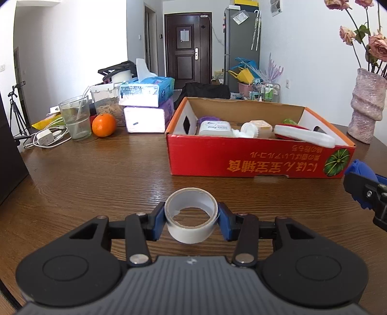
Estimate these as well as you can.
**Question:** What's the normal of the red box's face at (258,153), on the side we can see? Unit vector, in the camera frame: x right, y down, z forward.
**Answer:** x=-0.07, y=0.58, z=-0.81

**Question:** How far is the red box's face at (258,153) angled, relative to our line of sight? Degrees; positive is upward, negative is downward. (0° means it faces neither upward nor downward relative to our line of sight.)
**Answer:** -35

